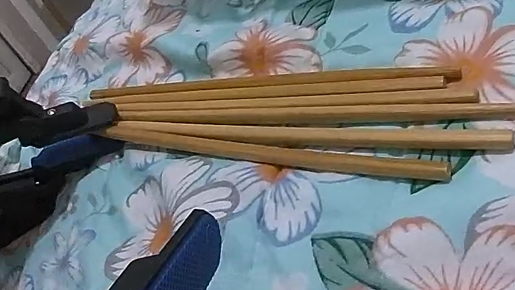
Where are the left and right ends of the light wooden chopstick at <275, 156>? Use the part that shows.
<103, 130> and <450, 173>
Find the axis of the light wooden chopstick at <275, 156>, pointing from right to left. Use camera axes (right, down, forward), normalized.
(-0.82, -0.09, 0.57)
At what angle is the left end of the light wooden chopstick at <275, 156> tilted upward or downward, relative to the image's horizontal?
Up by 7°.
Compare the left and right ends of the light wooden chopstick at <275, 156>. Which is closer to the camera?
Right.
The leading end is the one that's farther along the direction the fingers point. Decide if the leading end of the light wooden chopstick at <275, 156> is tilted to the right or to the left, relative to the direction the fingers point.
Left.
